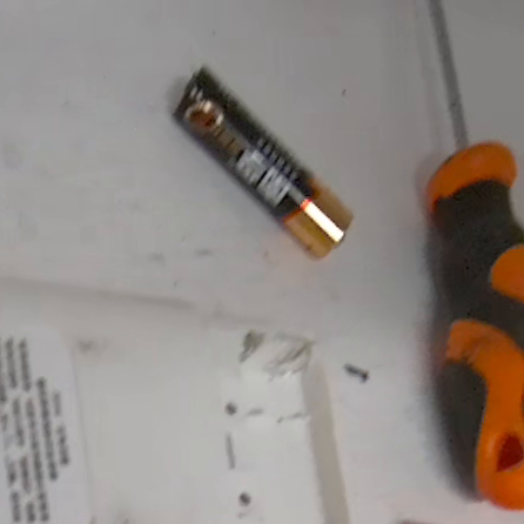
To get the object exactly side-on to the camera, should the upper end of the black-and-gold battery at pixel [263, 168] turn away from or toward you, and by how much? Turn it away from me by 5°.
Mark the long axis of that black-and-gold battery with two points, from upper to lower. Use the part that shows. [183, 86] and [338, 246]
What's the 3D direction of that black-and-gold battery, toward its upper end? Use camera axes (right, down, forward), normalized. x=-0.76, y=-0.64, z=-0.14
